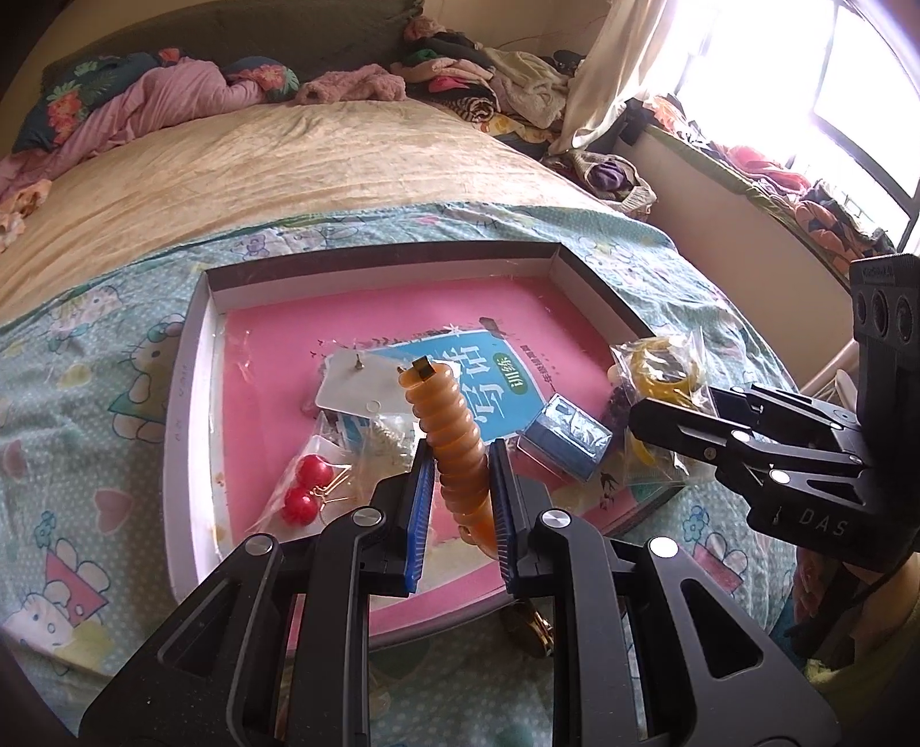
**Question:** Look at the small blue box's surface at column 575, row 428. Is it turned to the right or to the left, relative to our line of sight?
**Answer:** To the right

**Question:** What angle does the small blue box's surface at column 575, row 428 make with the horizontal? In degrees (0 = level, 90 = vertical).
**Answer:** 2 deg

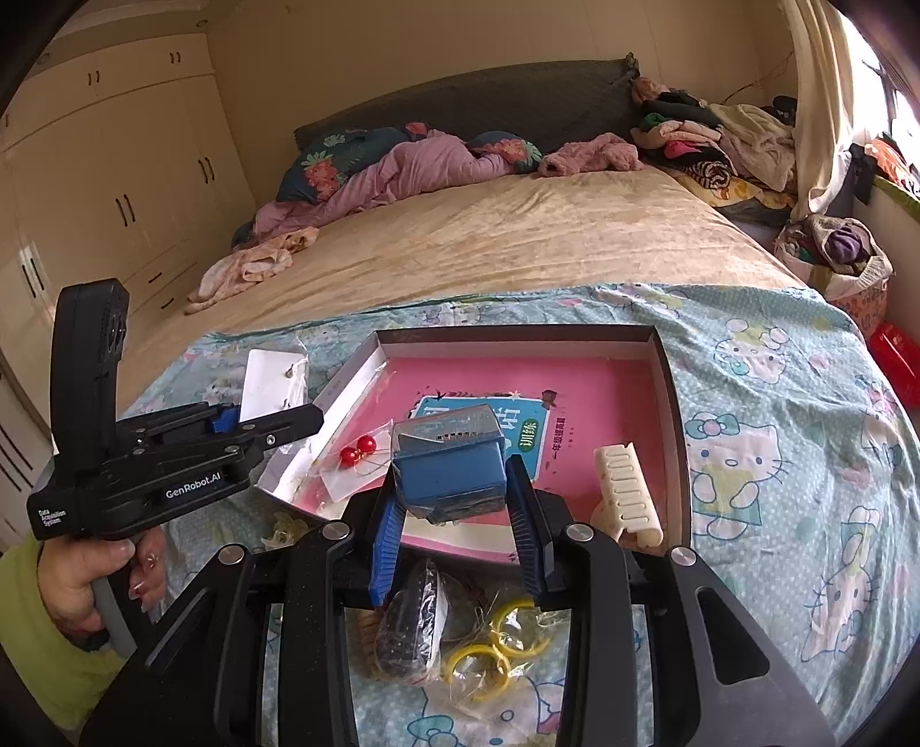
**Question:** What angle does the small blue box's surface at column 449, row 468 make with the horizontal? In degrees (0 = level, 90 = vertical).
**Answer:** 44 deg

